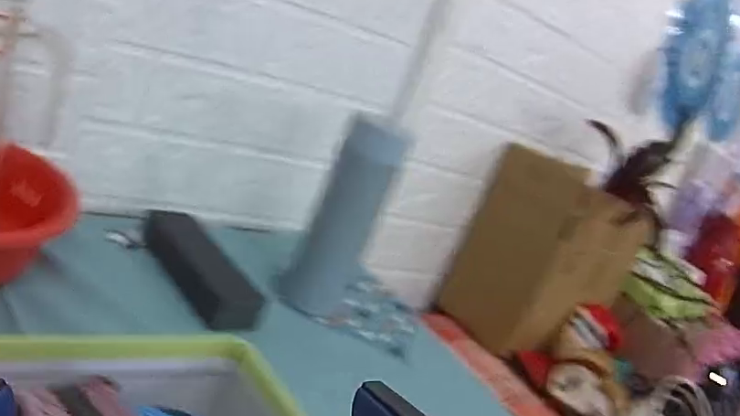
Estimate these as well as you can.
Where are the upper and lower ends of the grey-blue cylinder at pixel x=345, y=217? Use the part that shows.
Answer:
x=385, y=122 and x=304, y=312
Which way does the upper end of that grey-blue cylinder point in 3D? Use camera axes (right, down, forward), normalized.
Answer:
[0.39, -0.88, -0.27]
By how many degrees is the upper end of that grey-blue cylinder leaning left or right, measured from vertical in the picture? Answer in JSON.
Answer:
{"direction": "right", "degrees": 23}
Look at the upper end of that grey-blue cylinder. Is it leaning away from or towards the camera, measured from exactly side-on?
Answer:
towards
